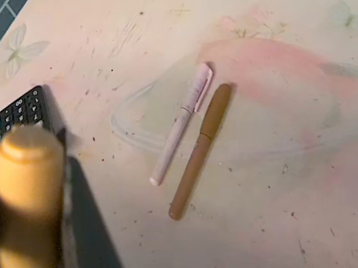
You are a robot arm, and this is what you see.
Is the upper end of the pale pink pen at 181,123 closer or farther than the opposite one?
Farther
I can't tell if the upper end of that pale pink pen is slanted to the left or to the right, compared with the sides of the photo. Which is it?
To the right
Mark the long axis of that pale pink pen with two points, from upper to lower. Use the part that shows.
209,65 and 152,184
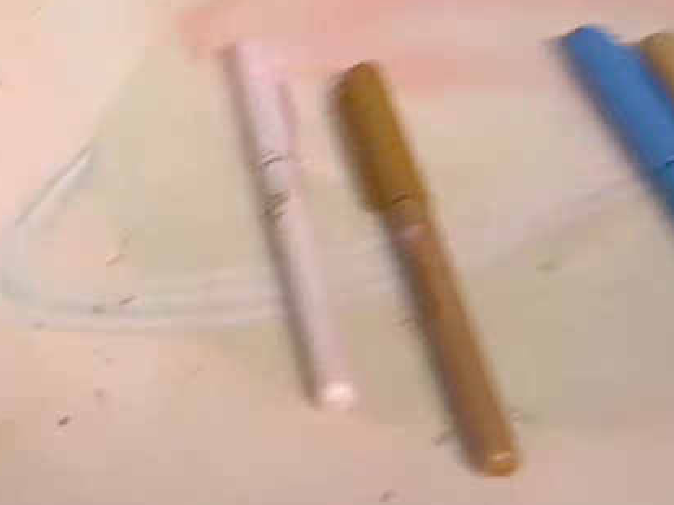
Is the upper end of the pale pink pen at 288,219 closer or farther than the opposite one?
Farther
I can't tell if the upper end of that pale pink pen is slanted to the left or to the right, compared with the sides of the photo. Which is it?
To the left
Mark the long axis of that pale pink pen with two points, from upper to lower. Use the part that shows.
247,40 and 331,409
